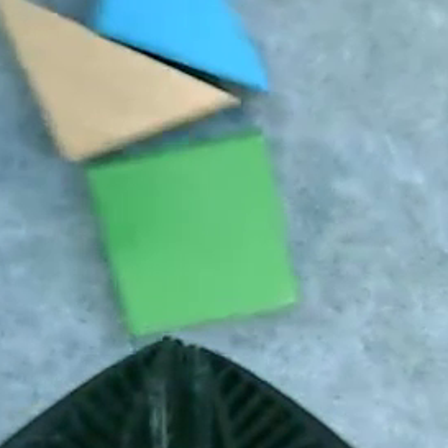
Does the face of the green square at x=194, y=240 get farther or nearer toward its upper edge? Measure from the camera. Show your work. Normal (right, down, forward): [0.03, 0.25, -0.97]
Result: nearer
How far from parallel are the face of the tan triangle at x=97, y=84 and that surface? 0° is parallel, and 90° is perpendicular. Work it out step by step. Normal (right, down, forward): [0.02, 0.27, -0.96]
Other normal: [0.03, 0.25, -0.97]
Result: 1°
